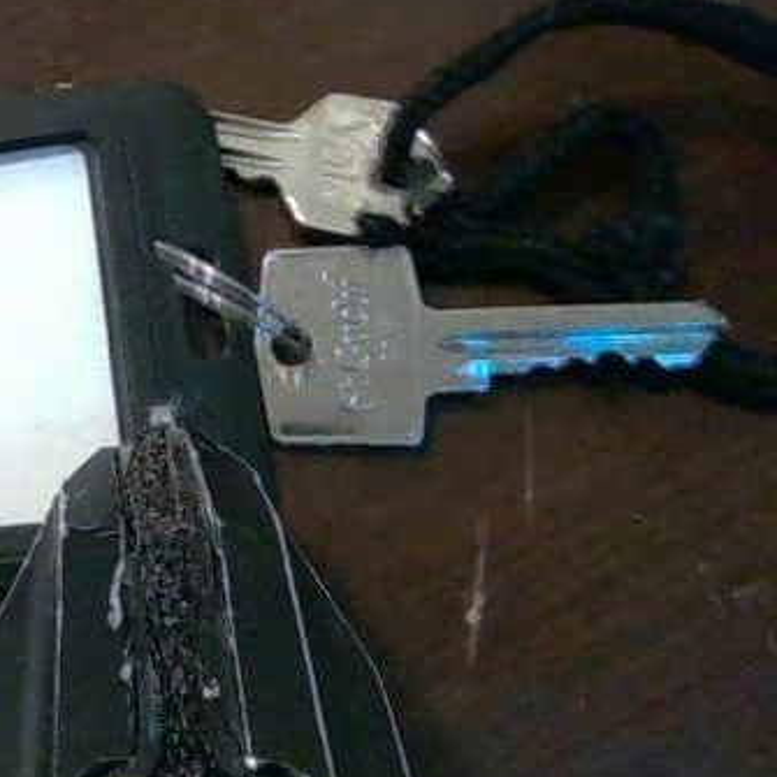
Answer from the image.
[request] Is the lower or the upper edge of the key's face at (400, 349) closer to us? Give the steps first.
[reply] Normal (right, down, forward): (0.15, -0.19, -0.97)
Result: the lower edge
